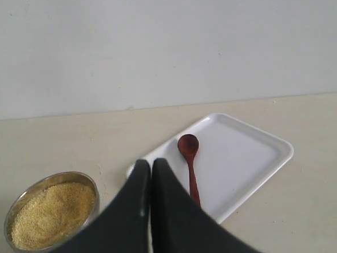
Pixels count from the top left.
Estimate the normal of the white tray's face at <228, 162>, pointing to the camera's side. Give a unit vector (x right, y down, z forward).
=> x=-0.16, y=-0.79, z=-0.59
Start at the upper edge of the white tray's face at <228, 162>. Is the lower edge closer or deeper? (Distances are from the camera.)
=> Closer.
